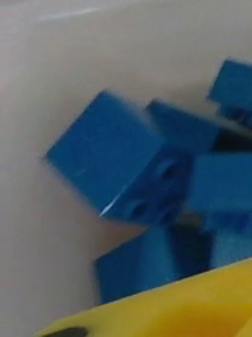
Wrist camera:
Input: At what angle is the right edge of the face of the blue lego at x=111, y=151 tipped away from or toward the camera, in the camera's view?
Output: Toward the camera by 41 deg
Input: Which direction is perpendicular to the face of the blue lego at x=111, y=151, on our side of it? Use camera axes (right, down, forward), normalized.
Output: x=-0.63, y=-0.21, z=-0.75
